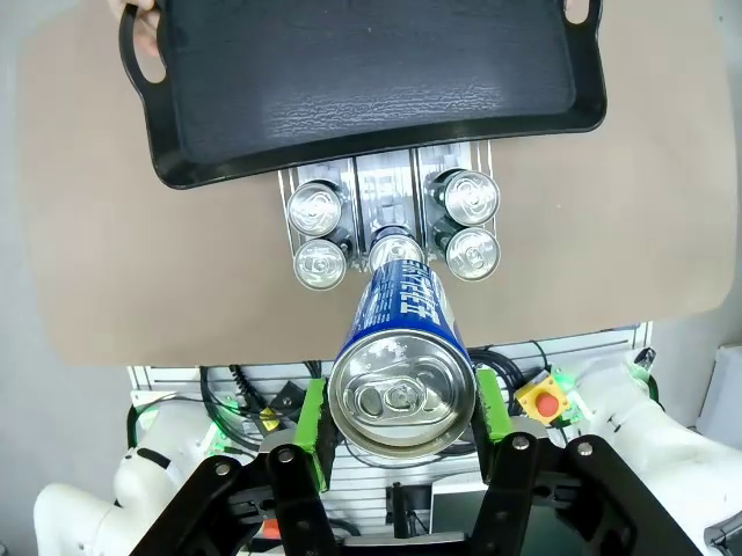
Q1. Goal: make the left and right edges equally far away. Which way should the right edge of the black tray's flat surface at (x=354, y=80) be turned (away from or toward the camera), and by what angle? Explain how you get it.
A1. Normal (right, down, forward): (0.00, 0.30, -0.95)
Result: Turn it 2° away from the camera.

